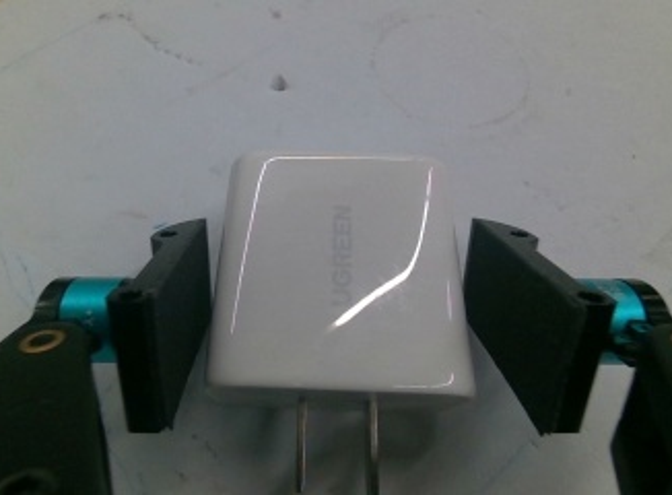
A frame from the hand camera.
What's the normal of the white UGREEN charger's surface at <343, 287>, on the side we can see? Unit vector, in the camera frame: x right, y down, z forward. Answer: (0.08, -0.42, -0.90)
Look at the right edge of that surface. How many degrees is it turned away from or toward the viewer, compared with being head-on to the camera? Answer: Away by 6 degrees
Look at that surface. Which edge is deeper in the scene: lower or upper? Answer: Upper
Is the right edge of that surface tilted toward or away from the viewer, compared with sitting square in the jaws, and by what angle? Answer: 0 degrees
